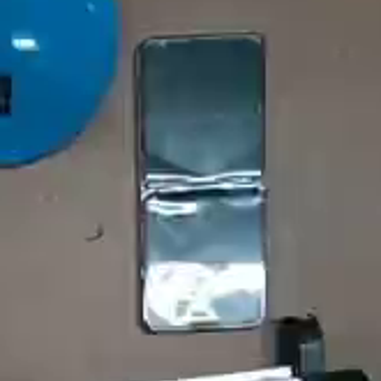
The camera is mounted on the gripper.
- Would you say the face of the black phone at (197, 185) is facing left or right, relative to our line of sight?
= right
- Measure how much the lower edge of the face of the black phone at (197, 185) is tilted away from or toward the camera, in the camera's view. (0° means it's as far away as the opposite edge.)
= 7° toward
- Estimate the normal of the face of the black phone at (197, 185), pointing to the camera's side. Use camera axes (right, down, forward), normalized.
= (0.21, -0.12, -0.97)
